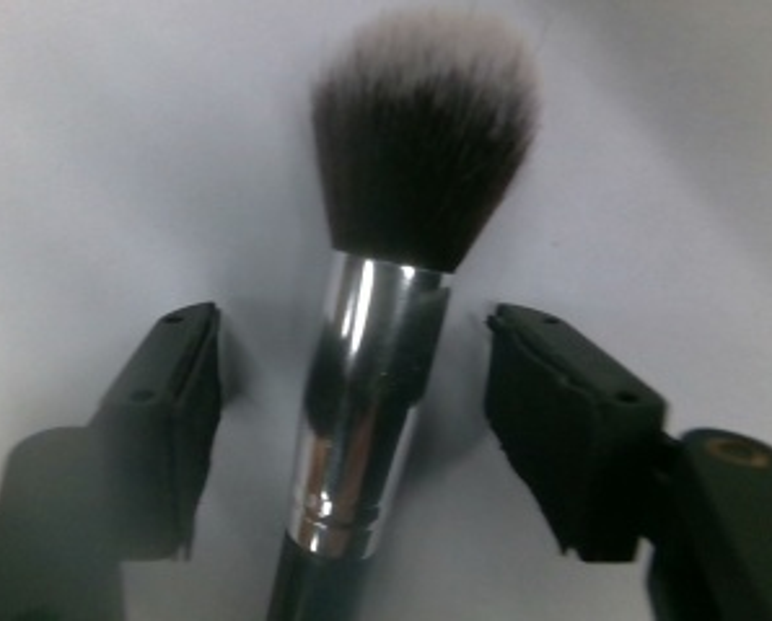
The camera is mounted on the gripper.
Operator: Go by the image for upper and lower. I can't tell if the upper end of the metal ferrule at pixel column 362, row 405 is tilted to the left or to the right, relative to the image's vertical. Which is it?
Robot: To the right
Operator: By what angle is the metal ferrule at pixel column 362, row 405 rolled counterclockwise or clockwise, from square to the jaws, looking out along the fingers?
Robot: 11 degrees clockwise
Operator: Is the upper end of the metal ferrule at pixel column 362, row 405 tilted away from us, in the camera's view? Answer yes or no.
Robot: No
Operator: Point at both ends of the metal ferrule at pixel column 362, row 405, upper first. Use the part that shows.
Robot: column 396, row 263 and column 325, row 557
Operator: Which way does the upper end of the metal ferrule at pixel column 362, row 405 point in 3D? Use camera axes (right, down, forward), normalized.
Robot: x=0.23, y=-0.96, z=-0.15
